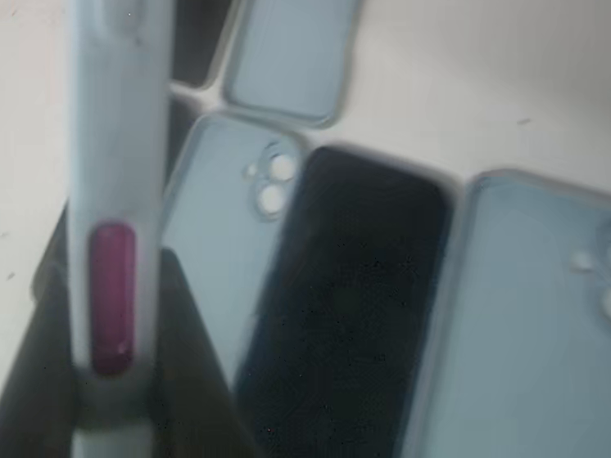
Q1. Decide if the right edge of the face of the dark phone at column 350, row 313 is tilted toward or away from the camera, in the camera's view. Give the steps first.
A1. Normal (right, down, forward): x=-0.30, y=-0.20, z=-0.93
Result: Toward.

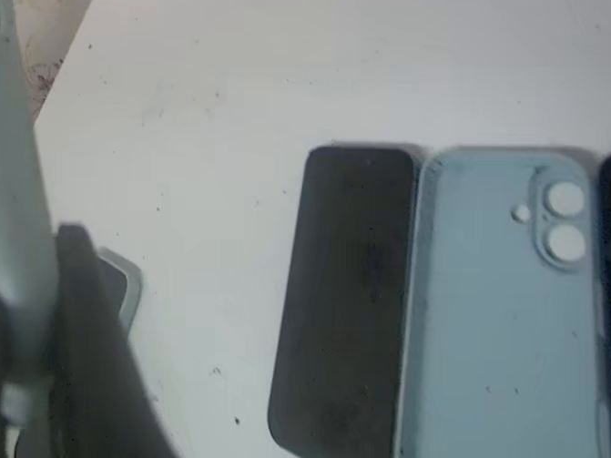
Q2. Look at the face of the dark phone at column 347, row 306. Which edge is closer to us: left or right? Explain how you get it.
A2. Normal (right, down, forward): x=-0.61, y=-0.30, z=-0.74
Result: Right.

